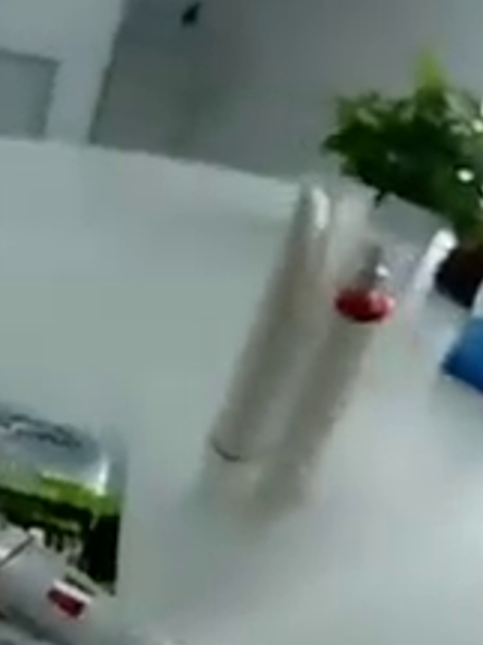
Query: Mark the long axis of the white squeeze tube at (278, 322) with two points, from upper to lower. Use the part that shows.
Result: (322, 184) and (229, 459)
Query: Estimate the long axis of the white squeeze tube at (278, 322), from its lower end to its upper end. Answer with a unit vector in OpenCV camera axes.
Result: (0.28, -0.88, -0.38)
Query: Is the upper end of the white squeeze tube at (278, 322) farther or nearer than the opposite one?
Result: Nearer.
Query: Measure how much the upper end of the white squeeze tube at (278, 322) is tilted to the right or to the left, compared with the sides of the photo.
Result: To the right by 19 degrees.
